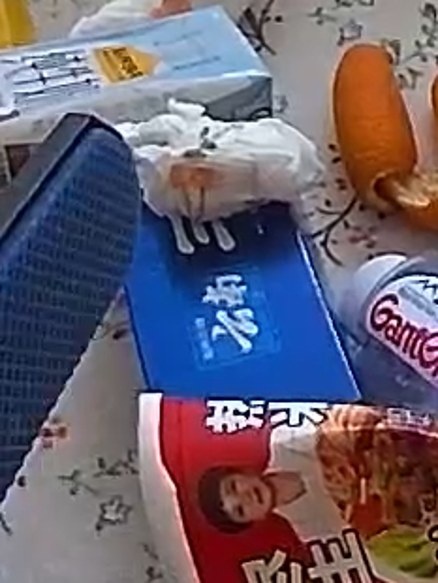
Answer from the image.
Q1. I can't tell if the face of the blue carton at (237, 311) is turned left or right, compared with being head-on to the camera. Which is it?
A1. left

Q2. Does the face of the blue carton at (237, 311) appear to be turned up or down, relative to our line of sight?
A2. up

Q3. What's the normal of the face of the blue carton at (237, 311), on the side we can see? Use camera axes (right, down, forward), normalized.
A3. x=-0.16, y=-0.59, z=-0.79

